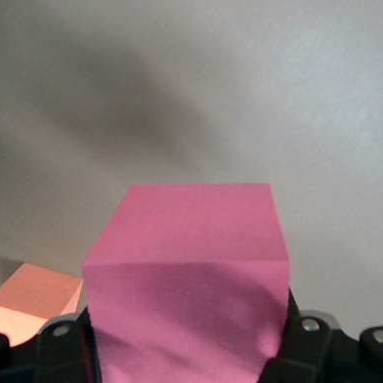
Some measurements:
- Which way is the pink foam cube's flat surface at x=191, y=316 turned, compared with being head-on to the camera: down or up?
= down
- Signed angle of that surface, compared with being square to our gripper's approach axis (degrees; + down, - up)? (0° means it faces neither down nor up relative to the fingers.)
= 10
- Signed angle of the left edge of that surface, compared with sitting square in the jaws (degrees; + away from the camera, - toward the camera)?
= 1
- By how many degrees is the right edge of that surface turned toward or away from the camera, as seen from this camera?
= 6 degrees toward the camera
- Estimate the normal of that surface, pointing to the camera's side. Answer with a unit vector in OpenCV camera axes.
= x=-0.09, y=0.40, z=-0.91
